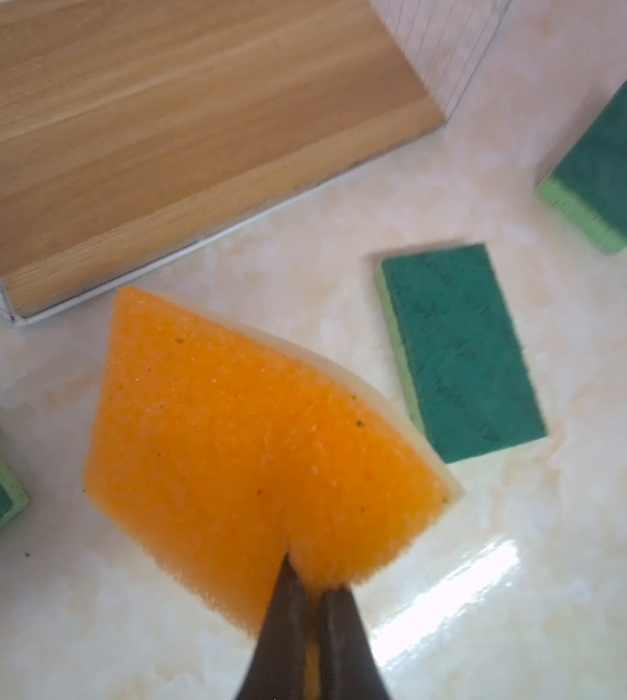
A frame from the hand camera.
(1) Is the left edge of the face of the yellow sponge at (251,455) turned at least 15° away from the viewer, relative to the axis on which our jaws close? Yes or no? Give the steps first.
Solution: Normal (right, down, forward): x=-0.42, y=-0.12, z=-0.90
Line between the fingertips: x=1.00, y=0.00, z=0.02
Result: yes
